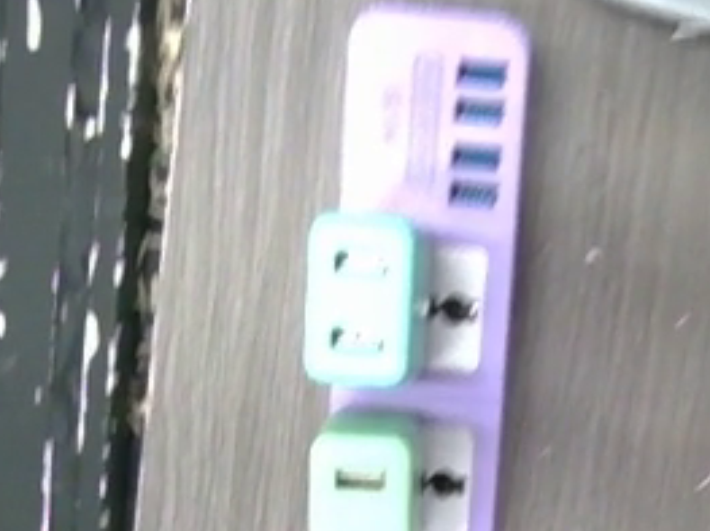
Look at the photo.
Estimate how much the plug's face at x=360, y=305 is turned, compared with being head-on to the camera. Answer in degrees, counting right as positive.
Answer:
-6
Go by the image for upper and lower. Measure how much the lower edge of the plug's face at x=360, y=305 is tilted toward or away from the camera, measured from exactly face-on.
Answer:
0 degrees
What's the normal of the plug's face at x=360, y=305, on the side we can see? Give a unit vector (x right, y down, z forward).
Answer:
(-0.11, -0.03, -0.99)
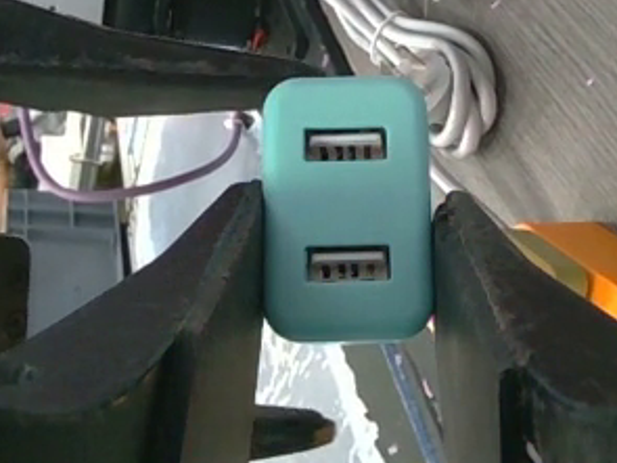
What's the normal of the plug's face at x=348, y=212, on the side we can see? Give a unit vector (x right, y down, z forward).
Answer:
(-0.09, 0.00, -1.00)
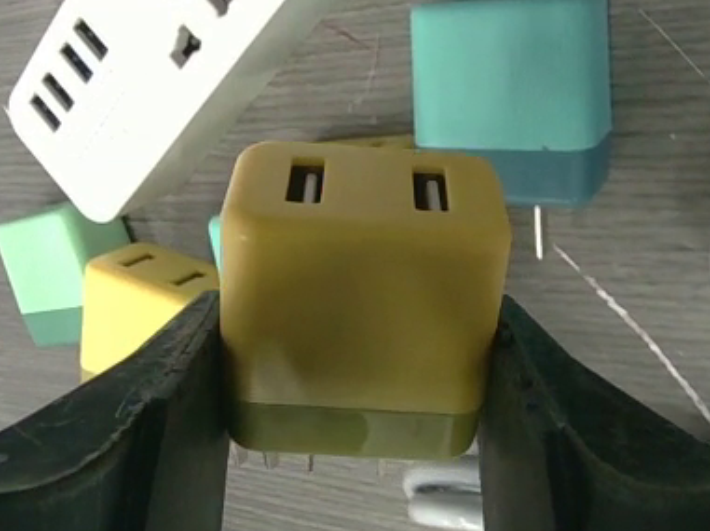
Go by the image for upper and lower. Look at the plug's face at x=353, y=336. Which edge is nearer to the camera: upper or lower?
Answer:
the upper edge
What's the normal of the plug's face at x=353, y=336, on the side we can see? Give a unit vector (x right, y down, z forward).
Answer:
(-0.04, 0.50, -0.86)
